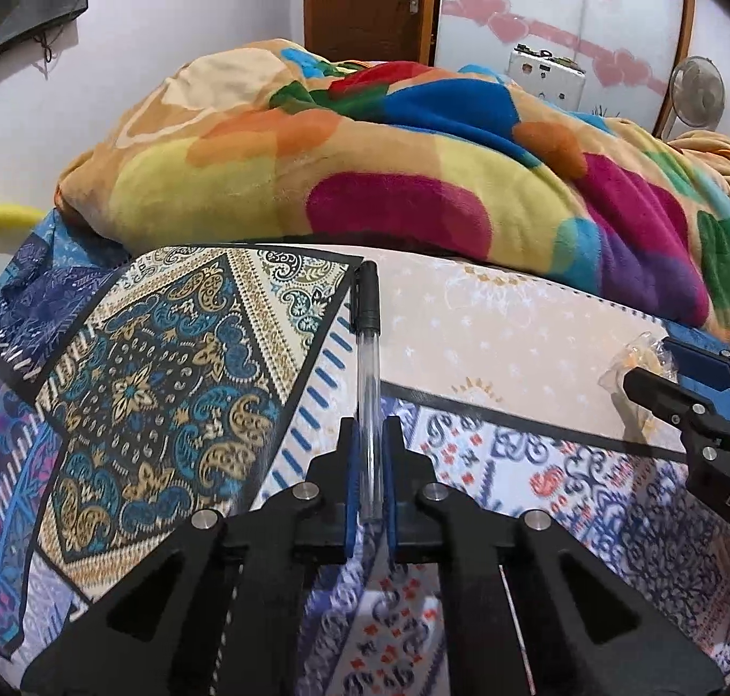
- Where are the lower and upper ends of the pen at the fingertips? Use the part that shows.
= [373, 523] and [365, 261]
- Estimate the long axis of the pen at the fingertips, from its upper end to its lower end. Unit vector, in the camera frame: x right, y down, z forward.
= x=0.02, y=0.83, z=-0.55
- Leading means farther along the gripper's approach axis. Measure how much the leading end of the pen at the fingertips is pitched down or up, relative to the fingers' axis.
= up by 41°
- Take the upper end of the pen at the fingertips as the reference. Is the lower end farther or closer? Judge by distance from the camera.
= closer
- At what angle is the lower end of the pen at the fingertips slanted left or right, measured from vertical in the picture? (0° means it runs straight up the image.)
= right by 2°
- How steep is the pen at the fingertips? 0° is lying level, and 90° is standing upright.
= 1°
